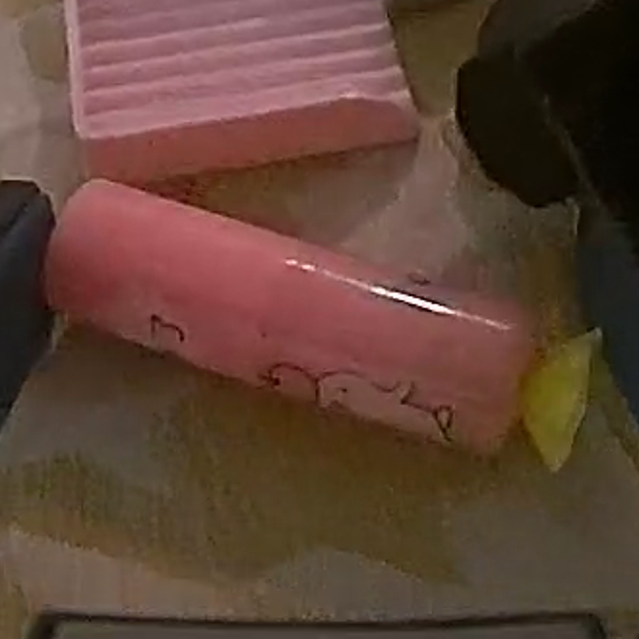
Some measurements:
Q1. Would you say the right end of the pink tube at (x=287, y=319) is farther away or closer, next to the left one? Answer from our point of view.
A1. closer

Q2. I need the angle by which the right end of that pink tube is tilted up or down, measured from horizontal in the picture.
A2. 20° down

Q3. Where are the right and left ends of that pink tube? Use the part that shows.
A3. (x=524, y=398) and (x=53, y=231)

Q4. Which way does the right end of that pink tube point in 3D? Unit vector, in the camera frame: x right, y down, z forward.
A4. [0.93, 0.33, -0.17]

